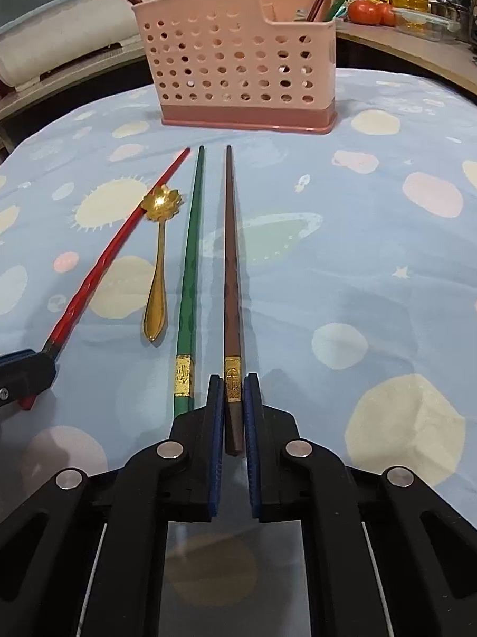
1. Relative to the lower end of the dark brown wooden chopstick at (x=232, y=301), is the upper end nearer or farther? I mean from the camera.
Farther
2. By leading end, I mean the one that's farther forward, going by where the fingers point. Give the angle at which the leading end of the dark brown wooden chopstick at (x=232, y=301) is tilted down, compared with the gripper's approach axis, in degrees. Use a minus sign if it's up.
-37
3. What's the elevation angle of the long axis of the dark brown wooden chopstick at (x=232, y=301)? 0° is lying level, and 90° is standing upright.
3 deg
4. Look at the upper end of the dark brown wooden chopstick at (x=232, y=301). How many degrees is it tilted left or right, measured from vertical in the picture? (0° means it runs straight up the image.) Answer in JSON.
{"direction": "left", "degrees": 1}
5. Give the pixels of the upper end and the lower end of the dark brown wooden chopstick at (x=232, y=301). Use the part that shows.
(x=229, y=146) and (x=235, y=456)
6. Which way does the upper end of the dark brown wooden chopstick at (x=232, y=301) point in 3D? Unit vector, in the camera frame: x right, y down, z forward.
[-0.03, -0.81, 0.59]
